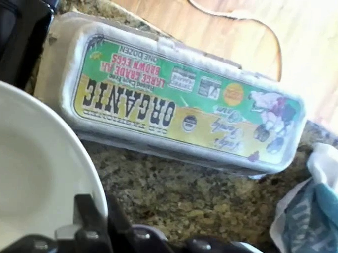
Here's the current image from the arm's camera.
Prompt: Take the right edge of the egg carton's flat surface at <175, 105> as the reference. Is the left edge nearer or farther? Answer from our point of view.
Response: nearer

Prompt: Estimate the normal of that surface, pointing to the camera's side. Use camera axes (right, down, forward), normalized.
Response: [0.59, 0.07, -0.80]

